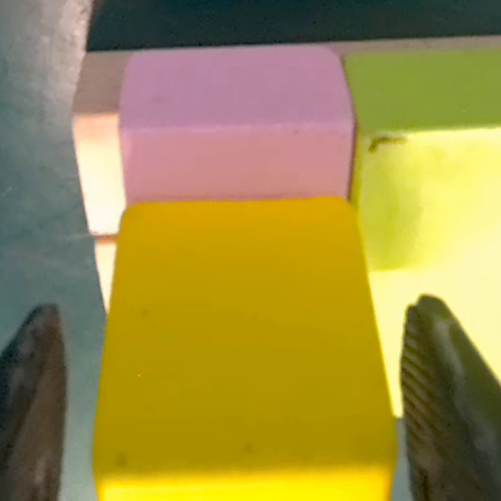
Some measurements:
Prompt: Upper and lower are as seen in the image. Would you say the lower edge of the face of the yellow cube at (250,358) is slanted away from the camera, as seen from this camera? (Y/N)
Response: N

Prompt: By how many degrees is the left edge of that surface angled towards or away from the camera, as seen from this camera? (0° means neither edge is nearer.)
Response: 0°.

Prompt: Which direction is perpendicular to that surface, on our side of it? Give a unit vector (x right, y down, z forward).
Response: (0.00, -0.52, -0.86)

